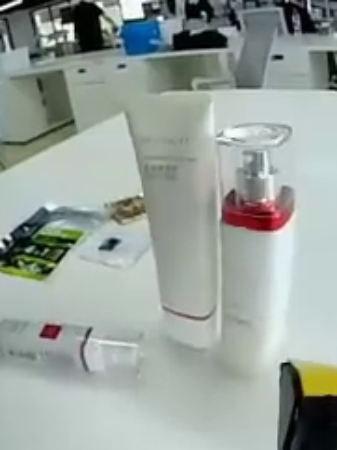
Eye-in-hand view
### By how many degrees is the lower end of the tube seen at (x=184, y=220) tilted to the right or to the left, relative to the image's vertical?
right by 6°

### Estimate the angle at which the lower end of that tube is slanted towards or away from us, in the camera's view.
away by 28°

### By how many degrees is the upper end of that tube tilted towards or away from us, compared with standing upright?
away by 4°

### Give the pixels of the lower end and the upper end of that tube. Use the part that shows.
(x=194, y=348) and (x=166, y=93)

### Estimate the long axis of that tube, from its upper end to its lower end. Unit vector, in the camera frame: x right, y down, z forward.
(0.12, 0.90, 0.42)

